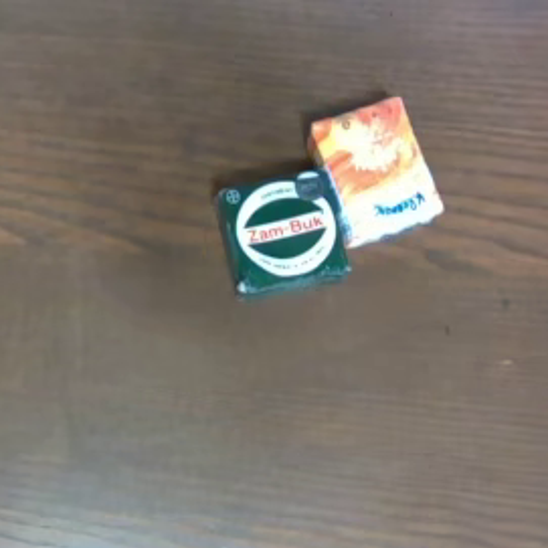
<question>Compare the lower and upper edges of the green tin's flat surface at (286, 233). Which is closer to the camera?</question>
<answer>Lower</answer>
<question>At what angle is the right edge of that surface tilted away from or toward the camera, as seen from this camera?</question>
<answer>Away by 10°</answer>
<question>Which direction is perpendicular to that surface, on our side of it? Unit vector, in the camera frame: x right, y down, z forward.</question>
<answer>[0.15, -0.26, -0.95]</answer>
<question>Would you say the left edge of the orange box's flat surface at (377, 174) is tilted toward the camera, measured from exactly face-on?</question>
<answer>Yes</answer>
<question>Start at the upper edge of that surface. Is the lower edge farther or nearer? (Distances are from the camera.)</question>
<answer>Nearer</answer>
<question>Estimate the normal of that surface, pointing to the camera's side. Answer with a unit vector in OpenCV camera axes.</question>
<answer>[0.07, -0.23, -0.97]</answer>
